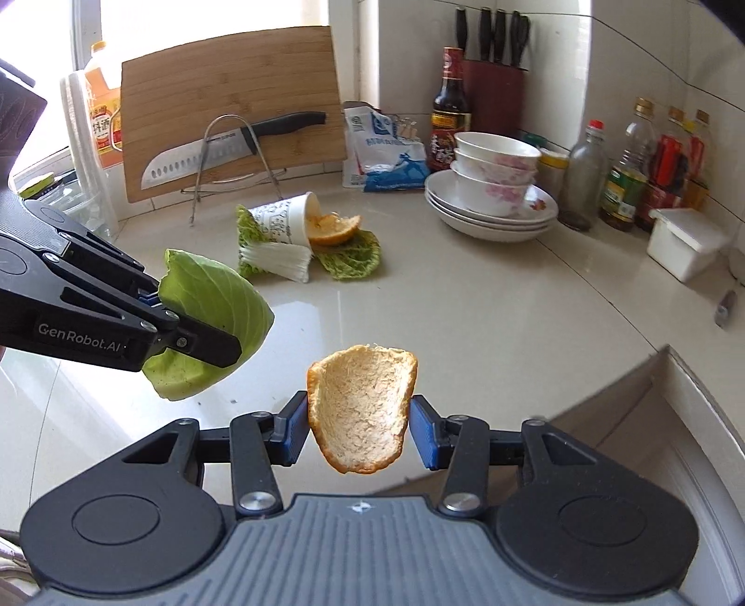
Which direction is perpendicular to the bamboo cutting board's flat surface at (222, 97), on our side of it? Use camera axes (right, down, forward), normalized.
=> x=0.32, y=0.25, z=-0.92
